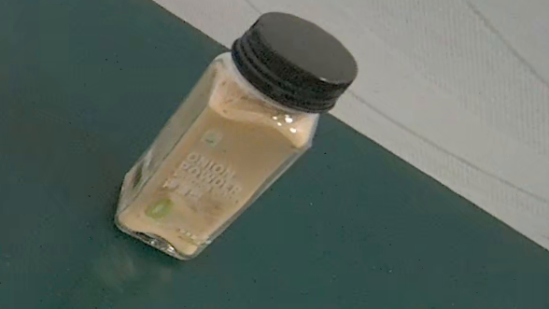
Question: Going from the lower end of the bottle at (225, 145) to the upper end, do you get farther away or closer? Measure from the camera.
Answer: Closer.

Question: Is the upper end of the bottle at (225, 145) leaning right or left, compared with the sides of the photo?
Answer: Right.

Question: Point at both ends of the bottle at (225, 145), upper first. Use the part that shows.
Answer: (317, 26) and (145, 246)

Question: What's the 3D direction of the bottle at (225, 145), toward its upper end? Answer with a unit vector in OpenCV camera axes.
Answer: x=0.53, y=-0.71, z=-0.46

